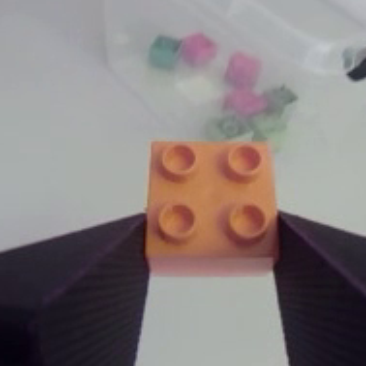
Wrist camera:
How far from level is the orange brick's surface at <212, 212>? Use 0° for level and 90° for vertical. 20 deg
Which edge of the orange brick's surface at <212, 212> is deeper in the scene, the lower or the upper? upper
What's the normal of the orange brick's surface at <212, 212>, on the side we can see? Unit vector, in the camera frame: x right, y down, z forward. x=-0.05, y=-0.39, z=-0.92
